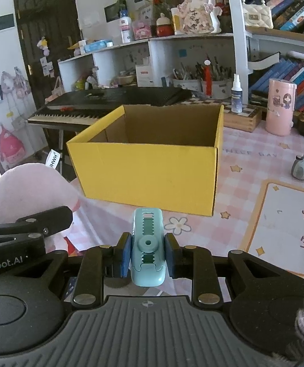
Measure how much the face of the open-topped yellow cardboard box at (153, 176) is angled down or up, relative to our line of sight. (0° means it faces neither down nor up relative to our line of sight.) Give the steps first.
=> Normal (right, down, forward): (-0.32, 0.59, -0.74)
Result: Down by 37 deg.
